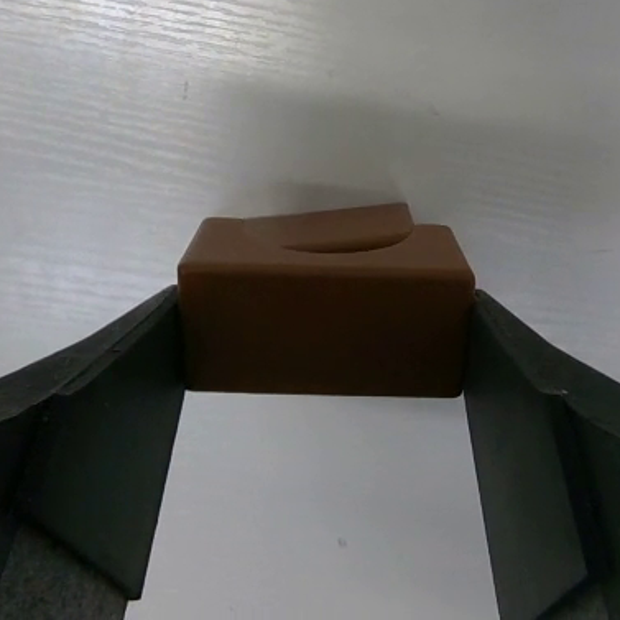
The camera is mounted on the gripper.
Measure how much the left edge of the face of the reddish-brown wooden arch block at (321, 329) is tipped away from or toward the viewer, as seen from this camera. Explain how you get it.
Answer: Normal (right, down, forward): [-0.08, 0.46, -0.89]
Result: 4 degrees away
